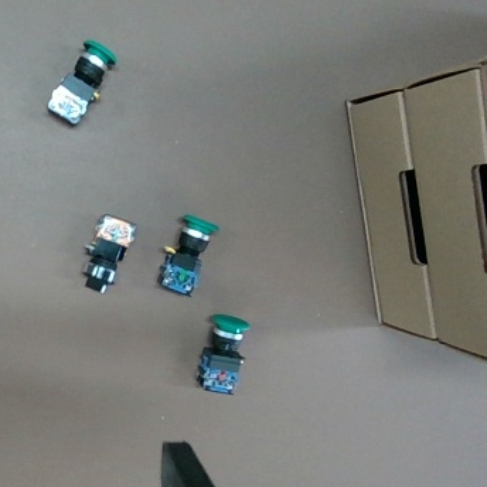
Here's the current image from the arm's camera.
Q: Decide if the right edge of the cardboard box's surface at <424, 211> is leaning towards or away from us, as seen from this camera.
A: towards
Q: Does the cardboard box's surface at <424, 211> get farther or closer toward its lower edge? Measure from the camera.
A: farther
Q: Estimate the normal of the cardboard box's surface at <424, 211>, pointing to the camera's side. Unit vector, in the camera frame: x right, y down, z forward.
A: x=-0.92, y=0.19, z=-0.33
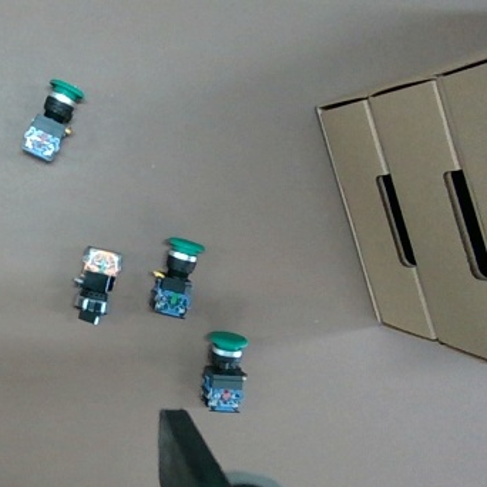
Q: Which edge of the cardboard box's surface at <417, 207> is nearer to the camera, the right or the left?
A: right
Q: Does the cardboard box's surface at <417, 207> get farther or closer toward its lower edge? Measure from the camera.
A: farther
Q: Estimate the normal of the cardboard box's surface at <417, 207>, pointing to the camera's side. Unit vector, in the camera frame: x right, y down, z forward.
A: x=-0.90, y=0.31, z=-0.31
